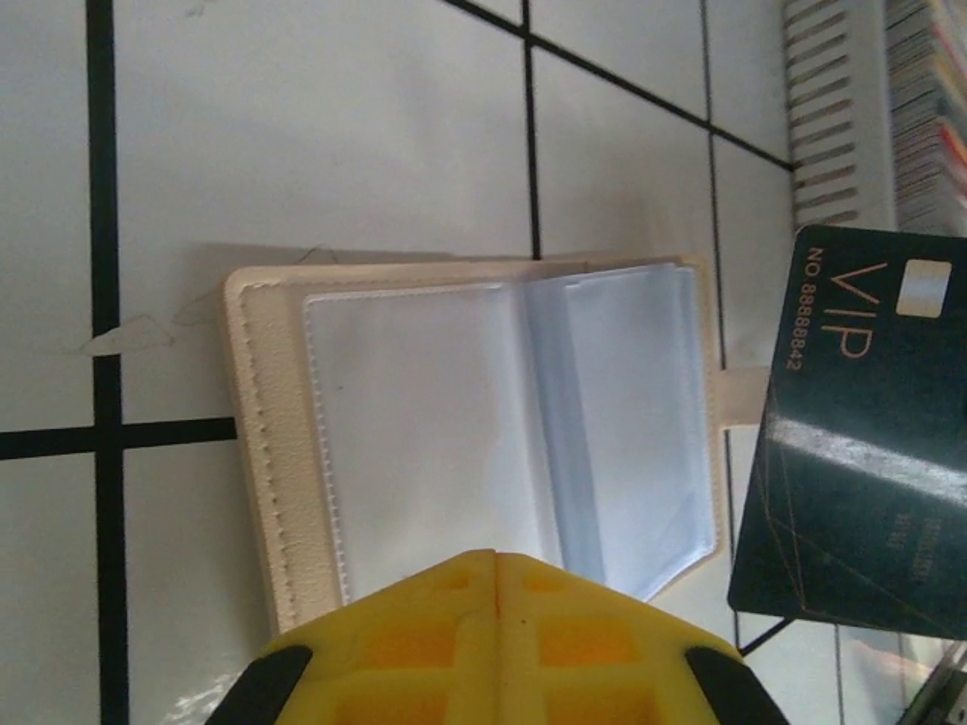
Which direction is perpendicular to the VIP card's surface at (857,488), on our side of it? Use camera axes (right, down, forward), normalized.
(-0.24, 0.09, -0.97)
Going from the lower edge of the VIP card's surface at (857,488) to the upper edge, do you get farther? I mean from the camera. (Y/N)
N
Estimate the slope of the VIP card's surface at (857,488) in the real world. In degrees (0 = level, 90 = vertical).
56 deg
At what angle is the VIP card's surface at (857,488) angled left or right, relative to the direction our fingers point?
15 deg left
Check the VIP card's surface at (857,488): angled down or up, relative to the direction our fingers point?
up
